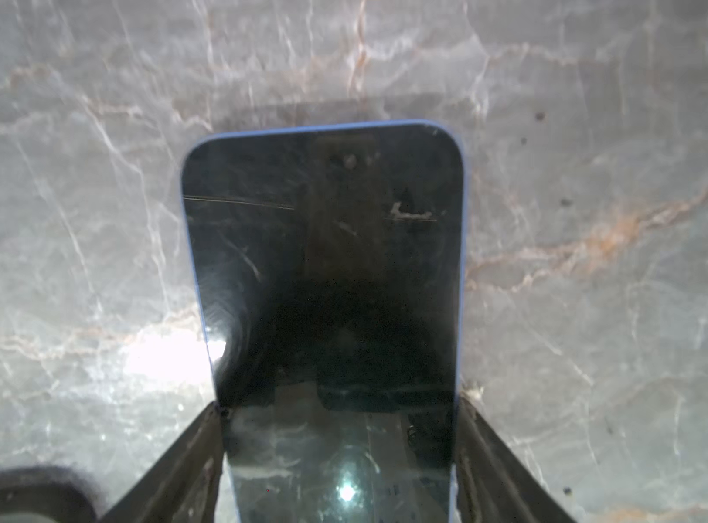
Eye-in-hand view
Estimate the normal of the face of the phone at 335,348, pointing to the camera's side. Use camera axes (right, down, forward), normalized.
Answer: x=0.04, y=0.25, z=-0.97
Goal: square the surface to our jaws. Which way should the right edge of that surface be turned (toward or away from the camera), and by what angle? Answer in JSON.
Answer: {"turn": "away", "degrees": 1}
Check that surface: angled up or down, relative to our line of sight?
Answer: down
